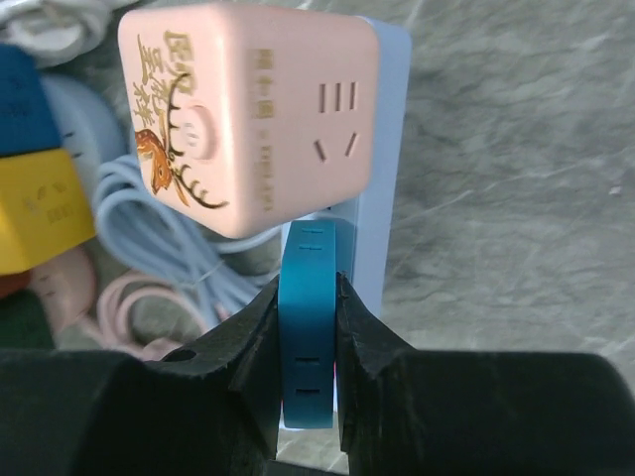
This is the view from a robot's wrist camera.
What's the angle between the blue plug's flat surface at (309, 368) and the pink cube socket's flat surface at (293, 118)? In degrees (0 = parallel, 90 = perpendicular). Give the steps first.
Normal (right, down, forward): (-0.01, 0.23, -0.97)
Other normal: (0.66, 0.34, -0.67)
Result: 44 deg
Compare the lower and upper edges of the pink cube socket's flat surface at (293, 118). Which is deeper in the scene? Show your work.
Normal (right, down, forward): (0.66, 0.34, -0.67)
Result: Lower
